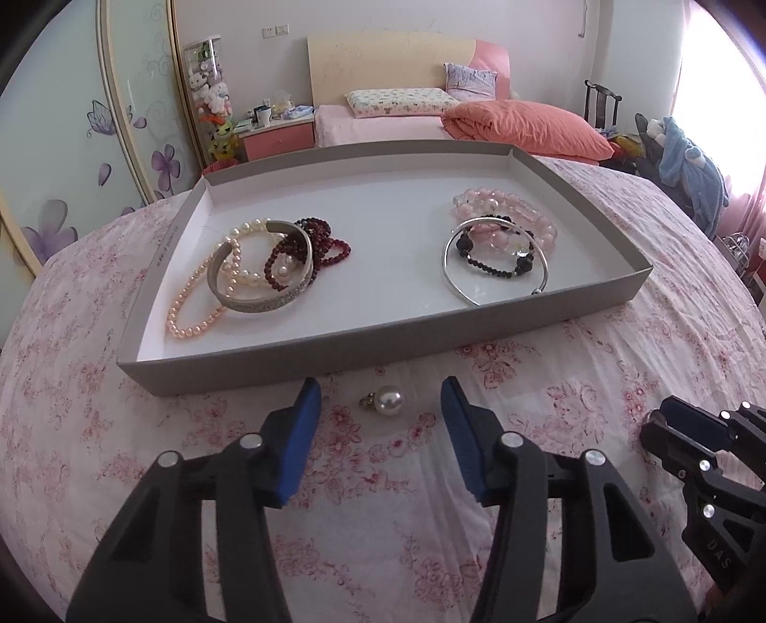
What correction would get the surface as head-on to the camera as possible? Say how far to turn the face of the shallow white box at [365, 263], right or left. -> turn it 4° right
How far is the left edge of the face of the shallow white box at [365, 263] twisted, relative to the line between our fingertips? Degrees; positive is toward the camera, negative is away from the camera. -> -1
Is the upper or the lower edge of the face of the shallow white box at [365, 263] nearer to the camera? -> lower
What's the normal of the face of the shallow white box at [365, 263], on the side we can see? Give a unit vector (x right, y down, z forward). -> [0.00, -0.62, -0.78]
